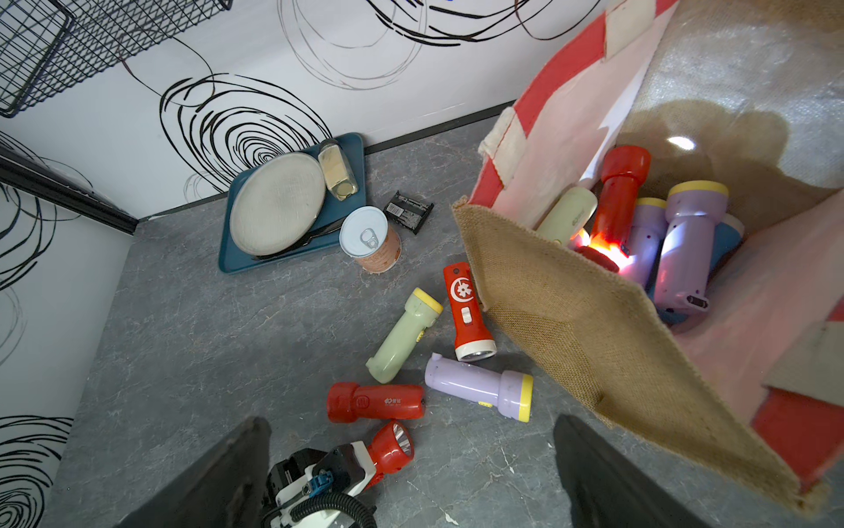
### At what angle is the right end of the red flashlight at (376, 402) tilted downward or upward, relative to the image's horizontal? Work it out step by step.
Ends: right (424, 404); left (327, 401)
Result: Downward by 2 deg

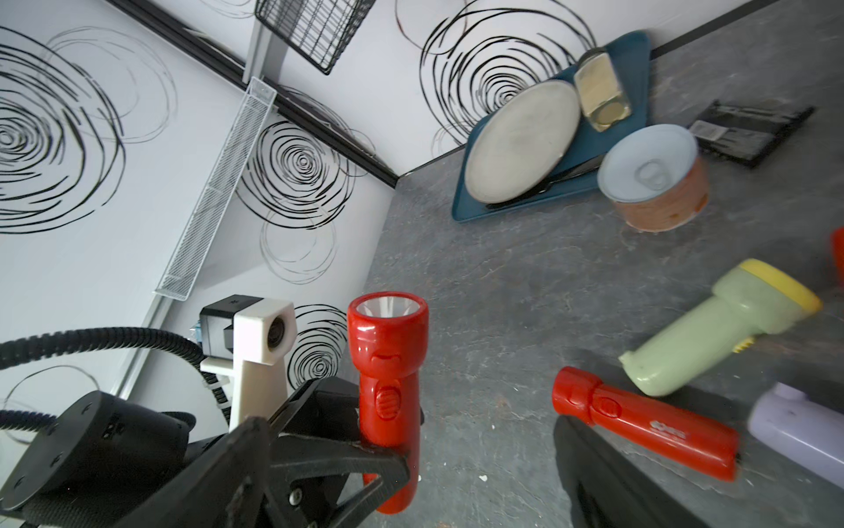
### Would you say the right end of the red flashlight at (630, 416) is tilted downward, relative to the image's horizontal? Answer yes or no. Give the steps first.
Ends: right (737, 462); left (554, 383)
Result: Yes

